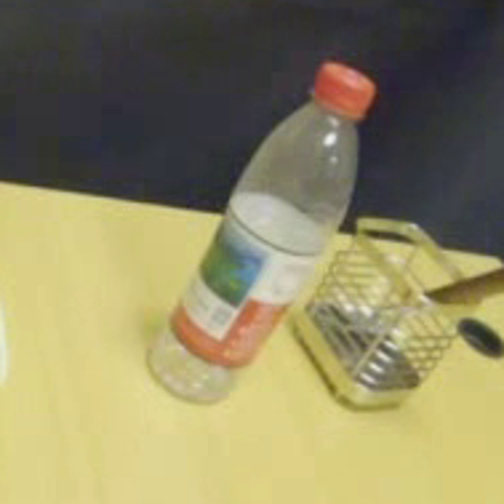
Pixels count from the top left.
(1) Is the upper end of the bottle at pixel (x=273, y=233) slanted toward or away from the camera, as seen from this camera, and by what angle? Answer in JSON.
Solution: {"direction": "toward", "degrees": 19}
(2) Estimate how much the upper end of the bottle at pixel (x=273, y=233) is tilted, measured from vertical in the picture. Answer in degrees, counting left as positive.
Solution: -28
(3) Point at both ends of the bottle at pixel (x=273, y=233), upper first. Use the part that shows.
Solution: (x=349, y=66) and (x=176, y=394)
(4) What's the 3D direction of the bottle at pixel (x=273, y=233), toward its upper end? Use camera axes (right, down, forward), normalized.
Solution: x=0.43, y=-0.83, z=-0.34
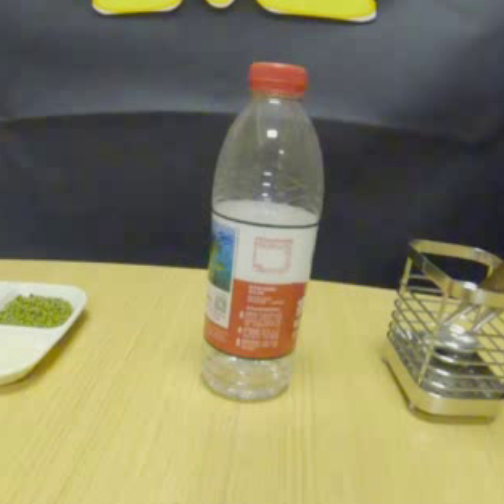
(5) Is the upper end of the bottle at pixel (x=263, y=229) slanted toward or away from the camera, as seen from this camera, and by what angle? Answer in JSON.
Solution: {"direction": "toward", "degrees": 10}
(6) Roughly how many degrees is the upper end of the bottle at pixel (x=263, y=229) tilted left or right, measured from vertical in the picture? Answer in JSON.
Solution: {"direction": "right", "degrees": 5}
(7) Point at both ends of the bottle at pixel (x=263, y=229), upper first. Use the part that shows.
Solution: (x=274, y=62) and (x=244, y=400)
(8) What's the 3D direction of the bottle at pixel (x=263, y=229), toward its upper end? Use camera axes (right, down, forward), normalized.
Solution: x=0.09, y=-0.98, z=-0.19
